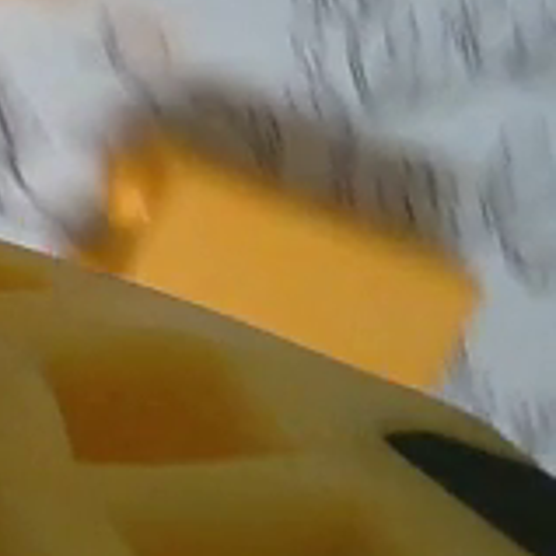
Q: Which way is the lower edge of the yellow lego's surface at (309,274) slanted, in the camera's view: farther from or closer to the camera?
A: Farther.
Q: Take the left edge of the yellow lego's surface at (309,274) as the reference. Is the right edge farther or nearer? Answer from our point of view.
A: Farther.
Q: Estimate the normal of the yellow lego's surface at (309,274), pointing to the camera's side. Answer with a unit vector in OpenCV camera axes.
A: x=0.23, y=0.31, z=-0.92
